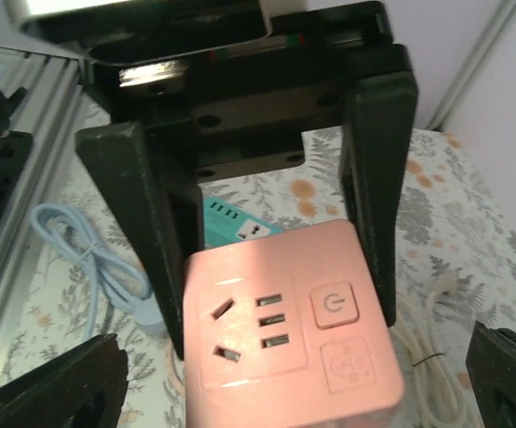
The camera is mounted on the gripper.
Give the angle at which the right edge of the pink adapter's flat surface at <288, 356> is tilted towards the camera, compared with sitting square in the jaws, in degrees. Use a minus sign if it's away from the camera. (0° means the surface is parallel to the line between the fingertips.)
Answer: 6
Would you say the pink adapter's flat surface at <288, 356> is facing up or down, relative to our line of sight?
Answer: Up.
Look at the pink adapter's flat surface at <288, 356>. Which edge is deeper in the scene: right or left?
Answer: Left.
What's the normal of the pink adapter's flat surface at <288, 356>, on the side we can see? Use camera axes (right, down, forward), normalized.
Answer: [-0.23, -0.55, -0.81]
